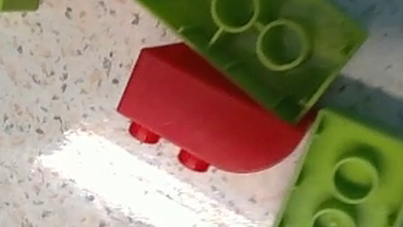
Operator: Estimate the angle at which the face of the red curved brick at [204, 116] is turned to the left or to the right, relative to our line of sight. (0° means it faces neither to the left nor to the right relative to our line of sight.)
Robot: 18° left
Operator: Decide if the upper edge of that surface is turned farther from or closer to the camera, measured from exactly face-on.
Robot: Closer
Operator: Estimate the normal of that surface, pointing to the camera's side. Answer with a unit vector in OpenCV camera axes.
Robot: x=-0.32, y=0.17, z=-0.93
